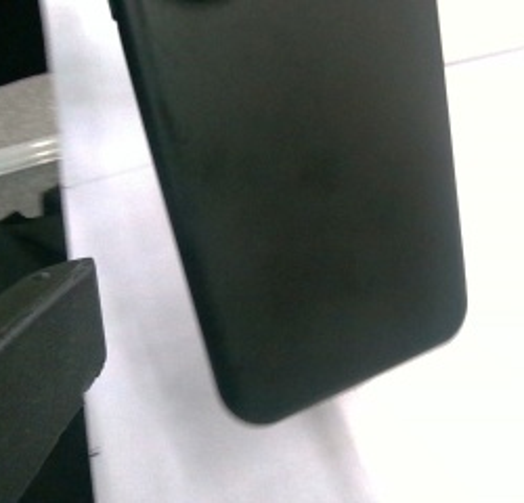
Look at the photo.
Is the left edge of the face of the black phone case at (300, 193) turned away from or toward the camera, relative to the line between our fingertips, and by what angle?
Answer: toward by 18 deg
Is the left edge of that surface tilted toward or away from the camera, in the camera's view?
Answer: toward
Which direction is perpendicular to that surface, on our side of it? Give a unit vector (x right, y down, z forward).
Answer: [0.27, 0.18, -0.95]
